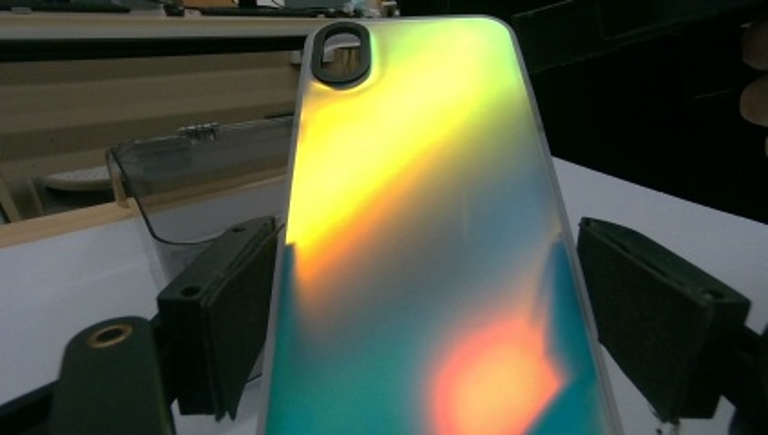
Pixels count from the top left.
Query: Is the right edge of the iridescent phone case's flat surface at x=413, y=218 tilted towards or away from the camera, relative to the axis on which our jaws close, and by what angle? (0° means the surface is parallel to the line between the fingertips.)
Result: Towards by 2°.
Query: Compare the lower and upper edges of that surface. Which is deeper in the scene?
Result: Upper.
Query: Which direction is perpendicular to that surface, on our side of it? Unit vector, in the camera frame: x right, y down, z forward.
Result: x=-0.04, y=-0.45, z=-0.89
